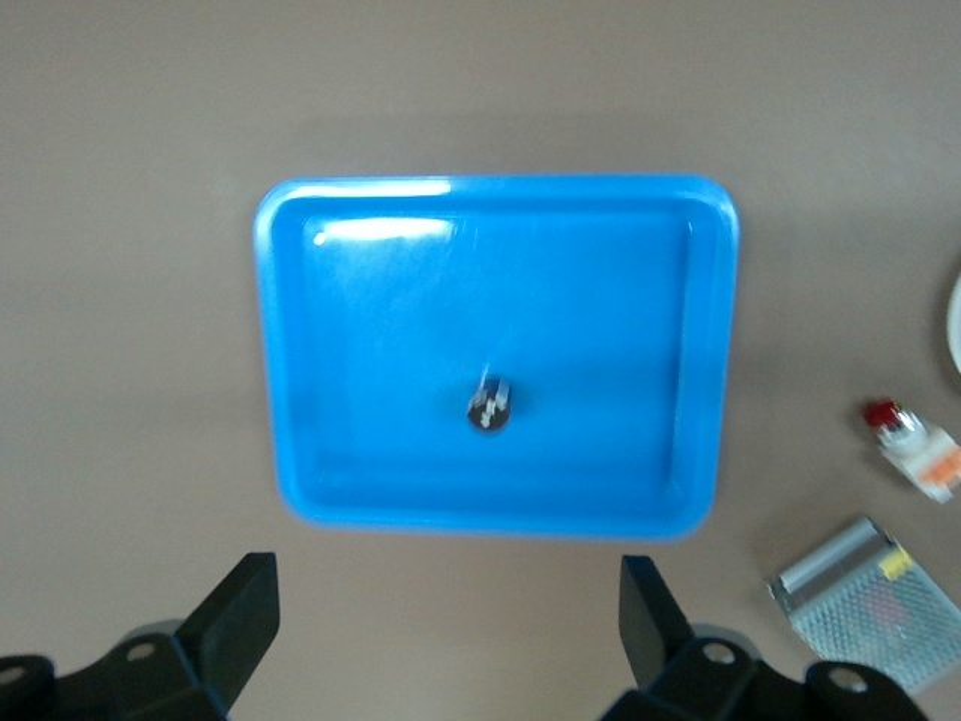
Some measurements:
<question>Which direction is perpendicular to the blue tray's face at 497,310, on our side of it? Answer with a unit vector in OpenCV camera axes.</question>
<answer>(-0.07, 0.24, -0.97)</answer>
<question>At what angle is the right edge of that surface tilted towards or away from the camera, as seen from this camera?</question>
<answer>3° towards the camera</answer>
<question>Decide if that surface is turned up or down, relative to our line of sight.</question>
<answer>down</answer>
